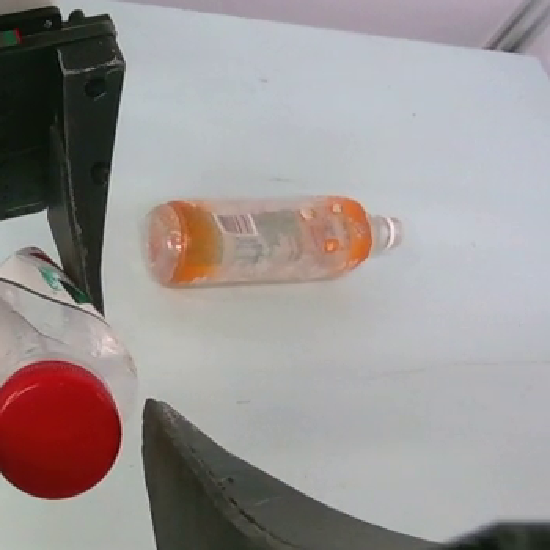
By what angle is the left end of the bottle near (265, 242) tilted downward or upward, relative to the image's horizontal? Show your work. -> Ends: left (144, 247); right (402, 236)
Result: 2° down
